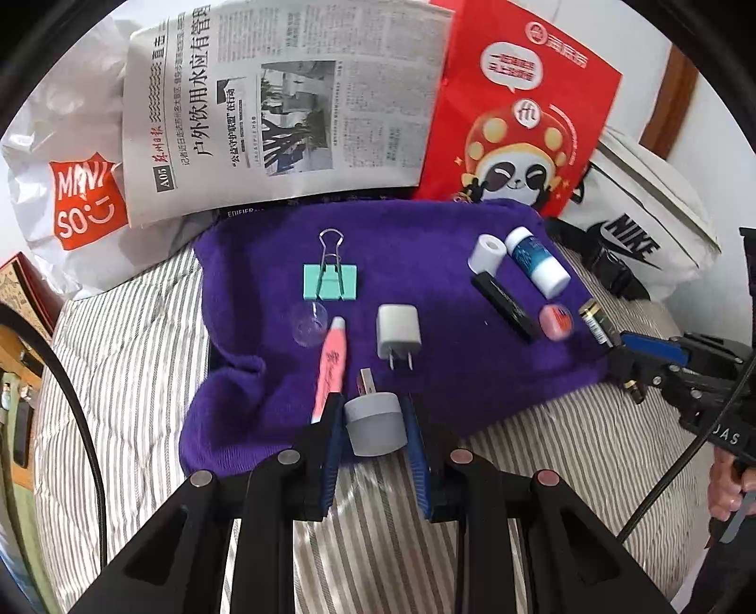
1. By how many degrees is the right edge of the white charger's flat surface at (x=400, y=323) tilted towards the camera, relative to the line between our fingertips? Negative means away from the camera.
-5
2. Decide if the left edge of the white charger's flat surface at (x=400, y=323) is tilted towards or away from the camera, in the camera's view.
towards the camera
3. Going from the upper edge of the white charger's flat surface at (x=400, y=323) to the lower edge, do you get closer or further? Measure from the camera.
closer
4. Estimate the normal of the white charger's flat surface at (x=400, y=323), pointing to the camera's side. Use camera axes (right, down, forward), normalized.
x=0.12, y=-0.58, z=-0.81
